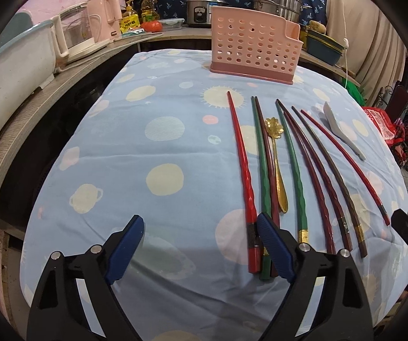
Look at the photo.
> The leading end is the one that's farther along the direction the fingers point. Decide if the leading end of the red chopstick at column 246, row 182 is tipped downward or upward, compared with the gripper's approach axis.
up
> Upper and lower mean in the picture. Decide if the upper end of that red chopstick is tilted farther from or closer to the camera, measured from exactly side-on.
farther
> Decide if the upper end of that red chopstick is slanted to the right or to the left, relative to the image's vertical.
left
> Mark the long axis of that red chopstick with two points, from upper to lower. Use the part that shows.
column 228, row 91 and column 254, row 273
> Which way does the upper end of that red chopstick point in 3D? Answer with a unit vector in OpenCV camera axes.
x=0.01, y=-0.83, z=0.56
